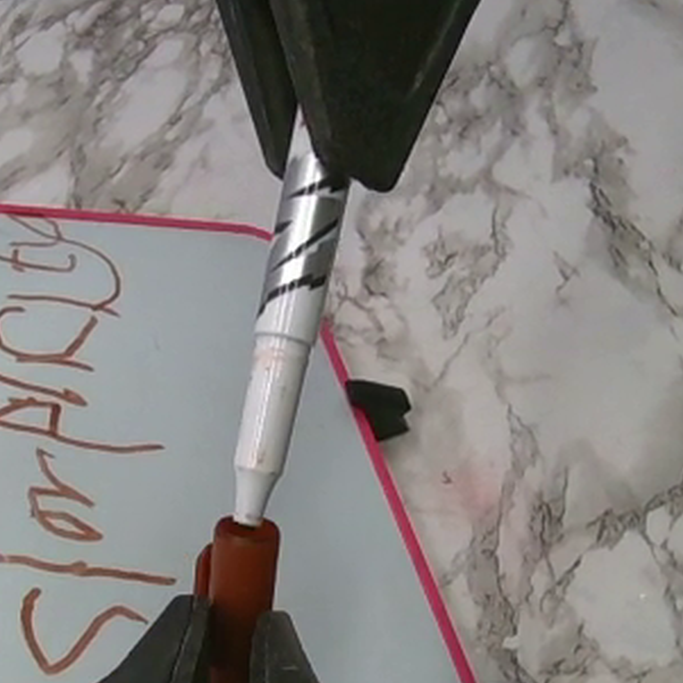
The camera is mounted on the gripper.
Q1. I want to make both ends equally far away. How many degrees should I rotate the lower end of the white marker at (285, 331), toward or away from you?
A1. Turn it 7 degrees away from me

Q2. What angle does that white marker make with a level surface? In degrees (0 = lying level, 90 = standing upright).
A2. 29 degrees

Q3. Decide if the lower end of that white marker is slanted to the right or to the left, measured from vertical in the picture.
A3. Left

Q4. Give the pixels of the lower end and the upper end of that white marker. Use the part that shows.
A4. (246, 524) and (328, 120)

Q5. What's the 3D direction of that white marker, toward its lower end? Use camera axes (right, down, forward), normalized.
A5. [-0.20, 0.97, -0.12]

